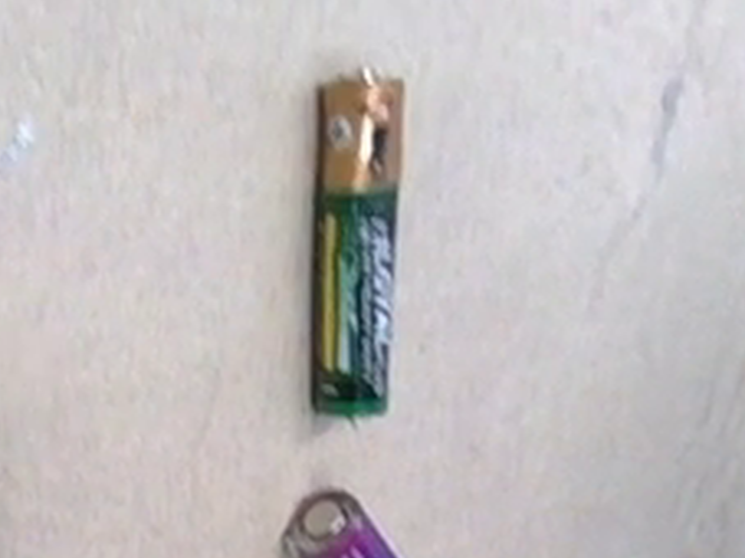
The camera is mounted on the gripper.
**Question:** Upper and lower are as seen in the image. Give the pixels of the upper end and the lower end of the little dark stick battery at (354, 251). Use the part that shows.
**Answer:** (360, 74) and (349, 415)

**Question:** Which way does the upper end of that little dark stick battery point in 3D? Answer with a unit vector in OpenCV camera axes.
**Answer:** [0.00, -1.00, -0.10]

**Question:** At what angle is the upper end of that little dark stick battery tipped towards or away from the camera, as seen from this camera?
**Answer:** 5° towards

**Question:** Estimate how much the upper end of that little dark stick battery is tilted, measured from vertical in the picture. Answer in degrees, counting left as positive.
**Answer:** -2

